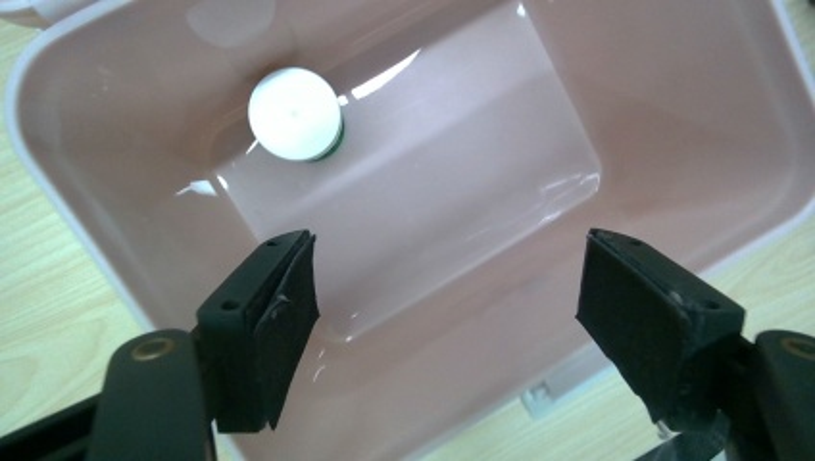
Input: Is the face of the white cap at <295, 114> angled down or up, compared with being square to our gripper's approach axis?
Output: up
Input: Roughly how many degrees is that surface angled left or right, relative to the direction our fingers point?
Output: 5° right
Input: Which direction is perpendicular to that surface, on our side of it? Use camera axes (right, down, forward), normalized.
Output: (0.09, 0.15, -0.98)
